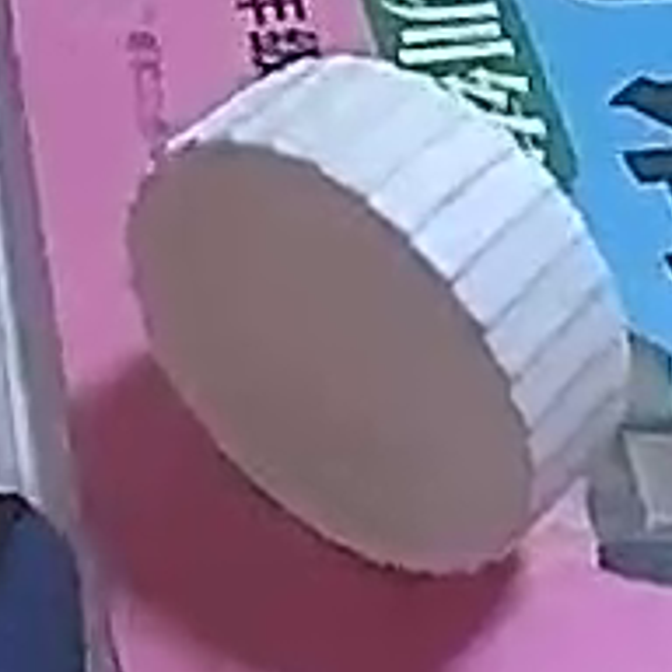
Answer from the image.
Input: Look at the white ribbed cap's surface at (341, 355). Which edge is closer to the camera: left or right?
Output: the right edge
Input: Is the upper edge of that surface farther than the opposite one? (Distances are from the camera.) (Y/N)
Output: N
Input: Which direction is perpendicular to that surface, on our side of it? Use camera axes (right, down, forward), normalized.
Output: [-0.63, 0.53, -0.56]
